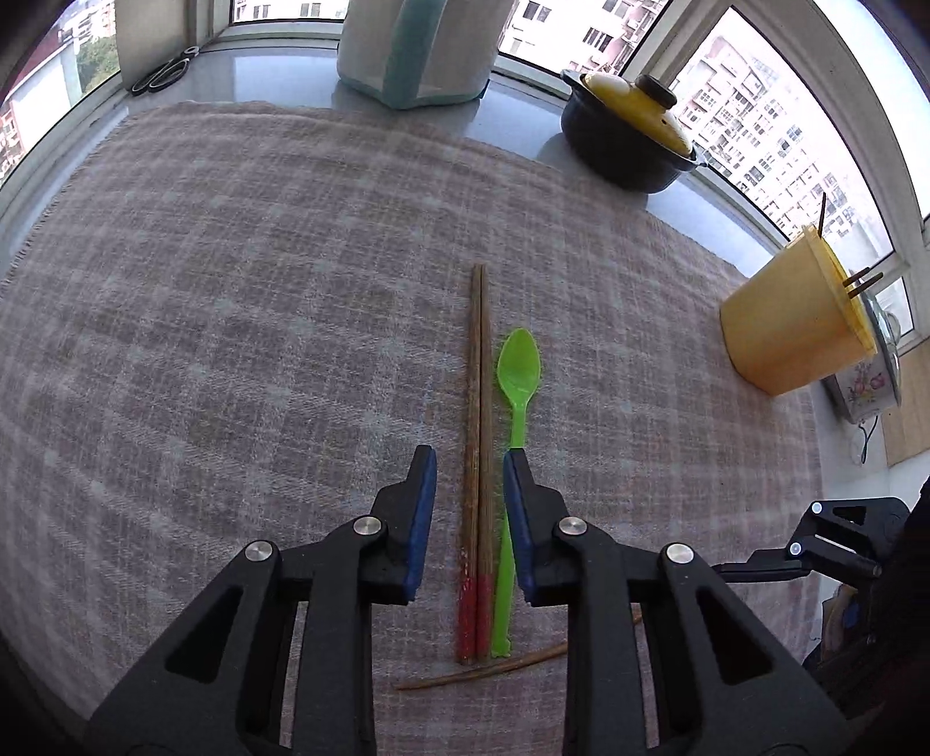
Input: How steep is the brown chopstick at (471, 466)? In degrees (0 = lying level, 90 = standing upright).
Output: 1 deg.
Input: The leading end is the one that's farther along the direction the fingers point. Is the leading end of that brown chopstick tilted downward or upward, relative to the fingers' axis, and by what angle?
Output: 51 deg up.
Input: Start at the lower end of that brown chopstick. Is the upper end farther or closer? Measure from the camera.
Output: Farther.
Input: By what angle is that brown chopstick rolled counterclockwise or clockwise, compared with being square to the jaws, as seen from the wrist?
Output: 2 deg CW.
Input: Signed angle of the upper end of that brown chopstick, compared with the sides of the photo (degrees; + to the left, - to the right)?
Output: -2
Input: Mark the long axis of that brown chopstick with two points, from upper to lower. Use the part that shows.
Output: (476, 264) and (465, 663)
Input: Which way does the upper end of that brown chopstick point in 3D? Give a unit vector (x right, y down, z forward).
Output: [0.03, -0.92, 0.38]
